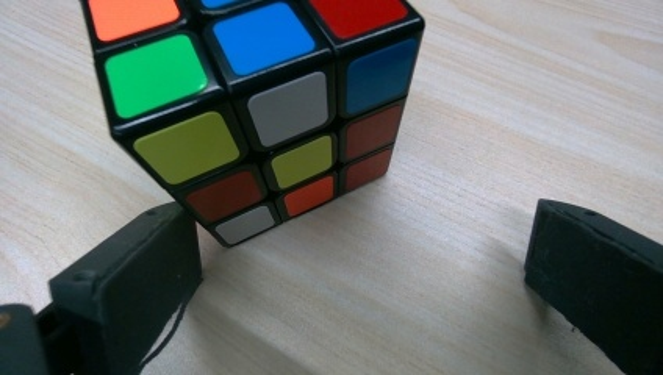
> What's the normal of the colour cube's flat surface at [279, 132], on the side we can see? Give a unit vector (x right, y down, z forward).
(0.45, 0.78, -0.43)
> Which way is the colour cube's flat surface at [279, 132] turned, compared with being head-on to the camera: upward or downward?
Downward.
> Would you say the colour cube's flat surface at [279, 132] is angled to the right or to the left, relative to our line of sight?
To the right.
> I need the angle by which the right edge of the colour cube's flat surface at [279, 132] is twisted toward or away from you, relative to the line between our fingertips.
Away from me by 27 deg.
